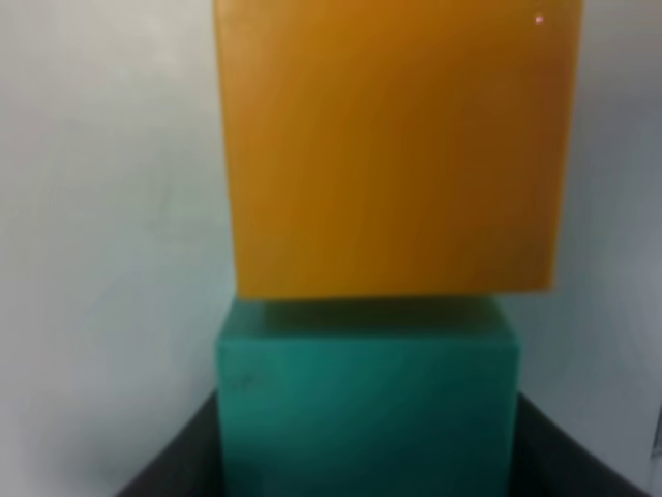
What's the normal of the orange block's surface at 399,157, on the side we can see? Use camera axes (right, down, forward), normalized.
(0.00, 0.37, -0.93)
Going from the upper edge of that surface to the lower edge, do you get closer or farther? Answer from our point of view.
farther
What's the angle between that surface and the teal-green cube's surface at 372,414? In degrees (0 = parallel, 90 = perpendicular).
6 degrees
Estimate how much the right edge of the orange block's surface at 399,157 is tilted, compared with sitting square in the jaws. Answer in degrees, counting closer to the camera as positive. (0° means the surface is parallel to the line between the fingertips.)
1
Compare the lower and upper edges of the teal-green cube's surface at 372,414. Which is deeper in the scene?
lower
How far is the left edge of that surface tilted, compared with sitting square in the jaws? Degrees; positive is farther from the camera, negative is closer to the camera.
1
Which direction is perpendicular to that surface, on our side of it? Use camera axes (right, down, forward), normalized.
(0.01, 0.28, -0.96)
